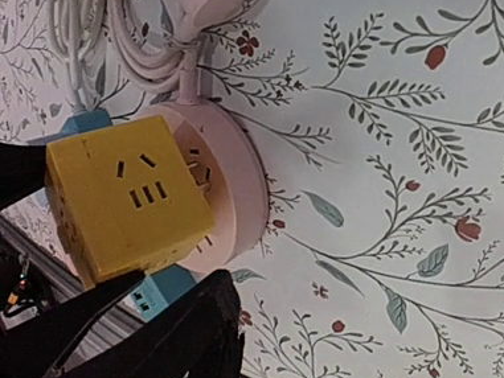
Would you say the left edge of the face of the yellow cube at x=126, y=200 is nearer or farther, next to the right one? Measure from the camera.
nearer
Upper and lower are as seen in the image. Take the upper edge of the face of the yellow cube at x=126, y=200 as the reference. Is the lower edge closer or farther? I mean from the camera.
closer
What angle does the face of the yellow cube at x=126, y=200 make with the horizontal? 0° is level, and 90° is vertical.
79 degrees
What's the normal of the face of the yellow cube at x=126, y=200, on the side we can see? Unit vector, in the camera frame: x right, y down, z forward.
(0.41, -0.38, -0.83)
